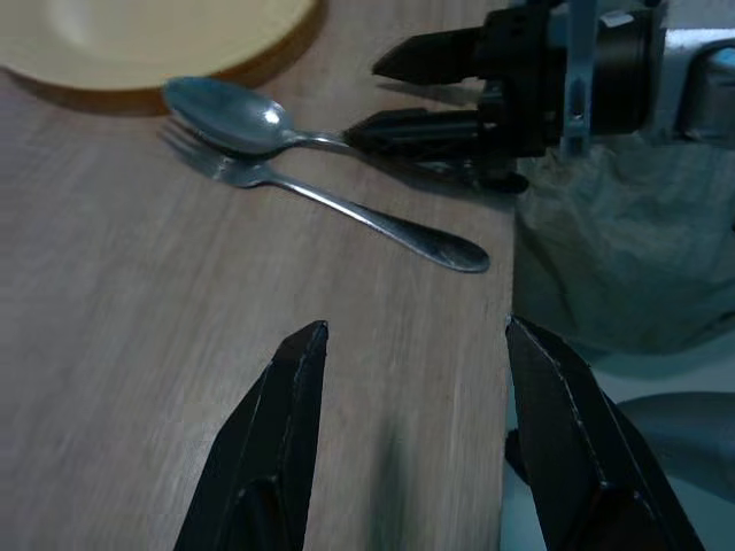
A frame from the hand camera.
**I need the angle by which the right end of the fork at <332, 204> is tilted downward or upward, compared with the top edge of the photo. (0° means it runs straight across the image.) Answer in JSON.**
{"direction": "down", "degrees": 20}

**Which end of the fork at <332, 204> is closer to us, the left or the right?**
The right end

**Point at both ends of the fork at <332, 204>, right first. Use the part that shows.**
<490, 263> and <160, 140>

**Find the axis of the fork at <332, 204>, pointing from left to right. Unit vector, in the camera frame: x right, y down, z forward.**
(0.92, 0.36, -0.15)

